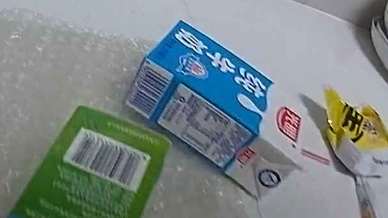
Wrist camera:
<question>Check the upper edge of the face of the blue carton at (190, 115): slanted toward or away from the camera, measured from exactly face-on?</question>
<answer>Toward.</answer>
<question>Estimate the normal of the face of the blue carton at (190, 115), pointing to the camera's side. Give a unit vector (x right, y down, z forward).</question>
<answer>x=-0.31, y=0.52, z=-0.79</answer>
